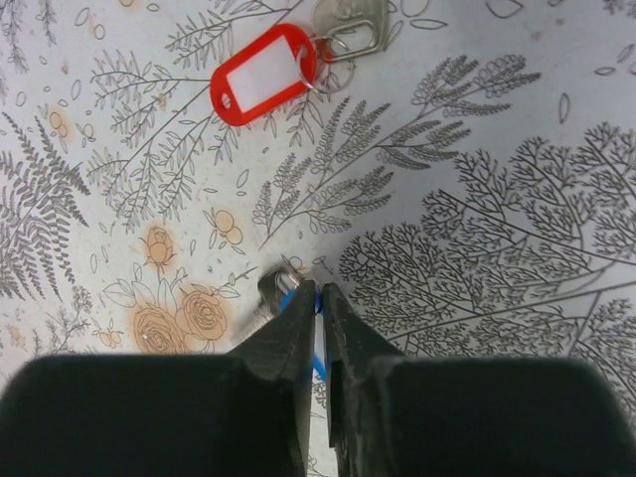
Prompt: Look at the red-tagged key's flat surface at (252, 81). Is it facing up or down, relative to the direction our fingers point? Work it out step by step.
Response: Normal (right, down, forward): x=-0.47, y=0.37, z=-0.80
Fingers: x=0.01, y=-0.76, z=0.65
Result: up

